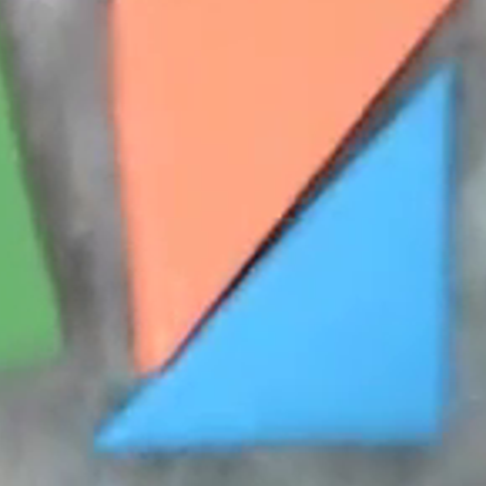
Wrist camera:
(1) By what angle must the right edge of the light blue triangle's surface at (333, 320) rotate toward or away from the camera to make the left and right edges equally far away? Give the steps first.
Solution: Normal (right, down, forward): x=0.22, y=-0.08, z=-0.97
Result: Turn it toward the camera by 16 degrees
